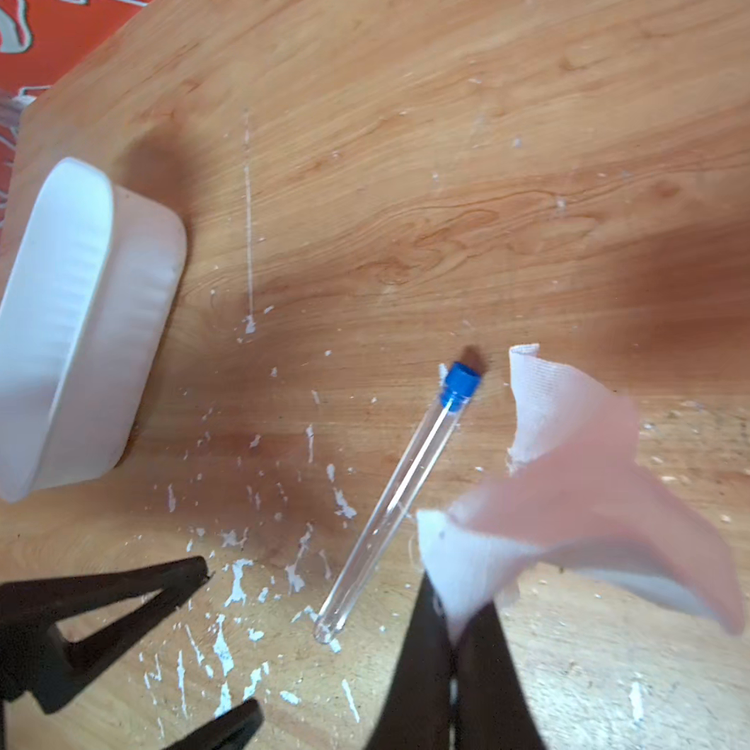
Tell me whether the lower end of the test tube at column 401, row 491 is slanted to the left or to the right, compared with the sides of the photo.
To the left.
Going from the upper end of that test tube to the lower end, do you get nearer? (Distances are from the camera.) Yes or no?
No.
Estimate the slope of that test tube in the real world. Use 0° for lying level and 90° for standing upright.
7°.
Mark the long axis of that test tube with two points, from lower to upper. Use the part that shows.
column 317, row 640 and column 470, row 368
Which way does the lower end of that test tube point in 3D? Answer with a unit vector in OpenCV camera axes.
(-0.44, 0.81, 0.38)
